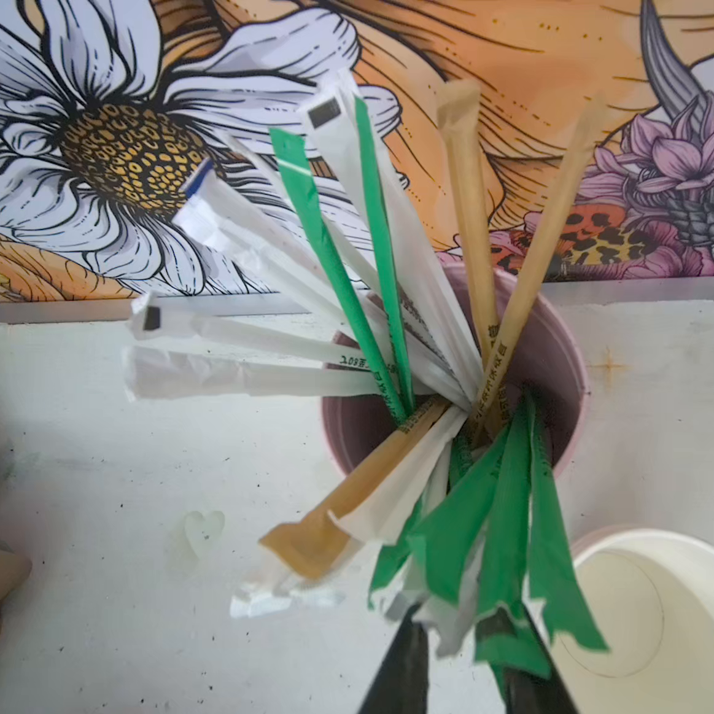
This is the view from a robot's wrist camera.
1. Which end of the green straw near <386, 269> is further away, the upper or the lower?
lower
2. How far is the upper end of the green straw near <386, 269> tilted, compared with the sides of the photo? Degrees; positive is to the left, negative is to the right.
10
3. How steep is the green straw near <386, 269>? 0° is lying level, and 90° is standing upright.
56°
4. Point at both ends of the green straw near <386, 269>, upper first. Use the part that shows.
<357, 97> and <410, 410>
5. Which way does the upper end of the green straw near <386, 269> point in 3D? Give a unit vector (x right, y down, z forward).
x=-0.20, y=-0.81, z=-0.54
